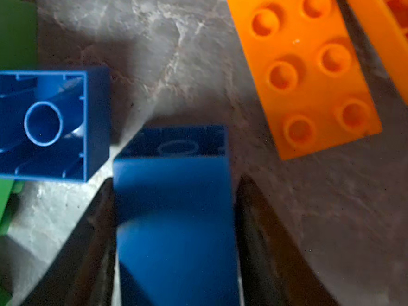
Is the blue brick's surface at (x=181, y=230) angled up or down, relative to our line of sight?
Down
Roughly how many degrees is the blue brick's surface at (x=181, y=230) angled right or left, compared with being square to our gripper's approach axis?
Left by 9 degrees
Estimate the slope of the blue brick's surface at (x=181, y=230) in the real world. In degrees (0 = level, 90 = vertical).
2 degrees
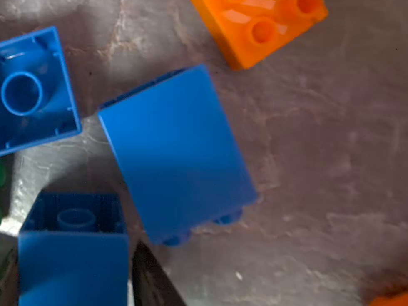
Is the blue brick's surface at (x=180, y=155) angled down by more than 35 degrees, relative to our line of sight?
No
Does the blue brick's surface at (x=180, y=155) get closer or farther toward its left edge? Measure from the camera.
Closer
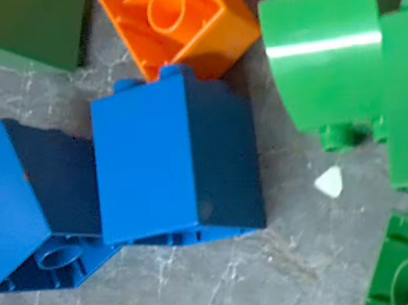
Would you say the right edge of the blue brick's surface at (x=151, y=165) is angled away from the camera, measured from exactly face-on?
No
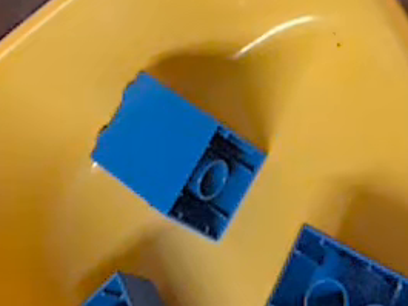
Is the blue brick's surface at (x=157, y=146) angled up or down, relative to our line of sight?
Up
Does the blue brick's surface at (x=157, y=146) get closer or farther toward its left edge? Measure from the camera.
Farther
